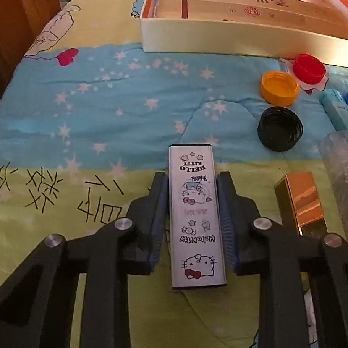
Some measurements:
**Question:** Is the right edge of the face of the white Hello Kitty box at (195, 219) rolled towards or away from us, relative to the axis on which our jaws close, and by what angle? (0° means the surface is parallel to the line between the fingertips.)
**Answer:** Away by 3°

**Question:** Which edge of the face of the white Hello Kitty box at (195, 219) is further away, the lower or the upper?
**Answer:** Upper

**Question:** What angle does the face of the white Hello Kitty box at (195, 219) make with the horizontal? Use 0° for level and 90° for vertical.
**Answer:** 1°

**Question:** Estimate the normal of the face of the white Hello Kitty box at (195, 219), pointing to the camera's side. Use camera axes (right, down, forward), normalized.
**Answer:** (0.00, -0.39, -0.92)

